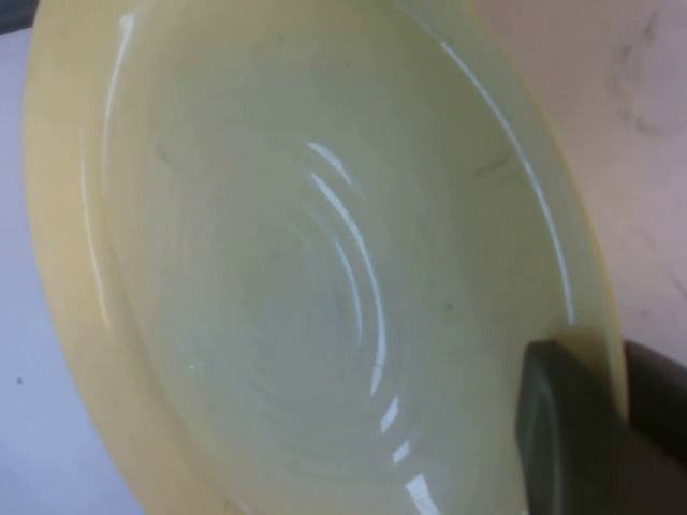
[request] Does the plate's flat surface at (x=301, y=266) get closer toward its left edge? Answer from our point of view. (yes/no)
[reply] No
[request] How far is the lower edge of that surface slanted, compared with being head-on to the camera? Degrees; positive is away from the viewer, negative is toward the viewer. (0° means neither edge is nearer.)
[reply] 12
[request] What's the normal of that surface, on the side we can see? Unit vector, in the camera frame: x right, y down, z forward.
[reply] x=-0.50, y=0.16, z=-0.85
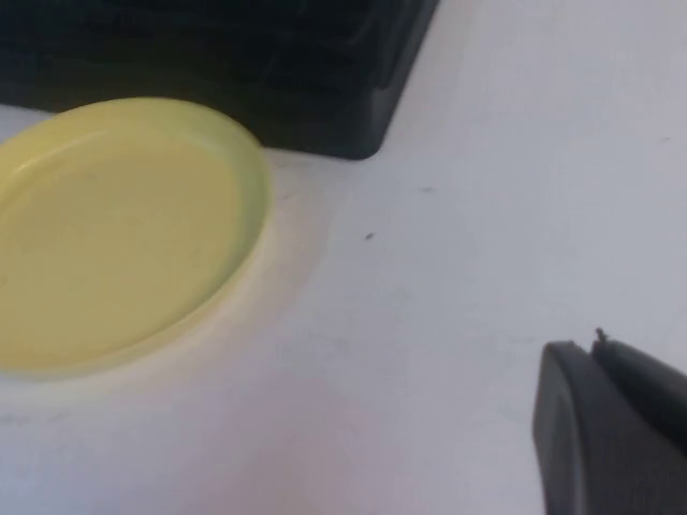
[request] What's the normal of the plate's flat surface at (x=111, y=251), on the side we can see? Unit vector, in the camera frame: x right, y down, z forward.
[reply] x=-0.04, y=-0.65, z=-0.76
